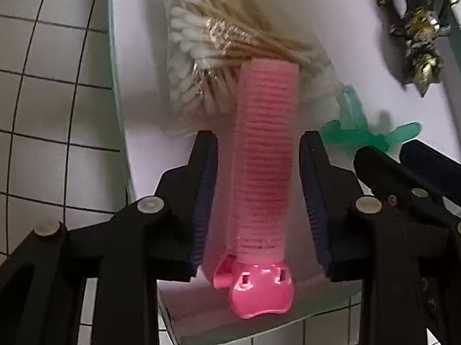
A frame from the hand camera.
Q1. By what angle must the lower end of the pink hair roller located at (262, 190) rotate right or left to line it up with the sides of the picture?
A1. Turn it 6 degrees right.

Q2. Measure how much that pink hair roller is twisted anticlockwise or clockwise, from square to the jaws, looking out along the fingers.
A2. 7 degrees clockwise.

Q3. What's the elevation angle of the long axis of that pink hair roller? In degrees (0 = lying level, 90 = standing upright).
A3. 5 degrees.

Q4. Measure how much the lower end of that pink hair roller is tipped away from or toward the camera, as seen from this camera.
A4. 3 degrees away from the camera.

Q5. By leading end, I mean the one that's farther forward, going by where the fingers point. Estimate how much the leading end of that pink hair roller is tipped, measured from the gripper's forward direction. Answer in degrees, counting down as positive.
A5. -55

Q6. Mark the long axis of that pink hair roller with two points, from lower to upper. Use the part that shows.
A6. (247, 319) and (274, 59)

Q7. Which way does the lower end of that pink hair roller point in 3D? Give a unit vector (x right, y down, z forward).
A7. [-0.11, 0.99, 0.00]

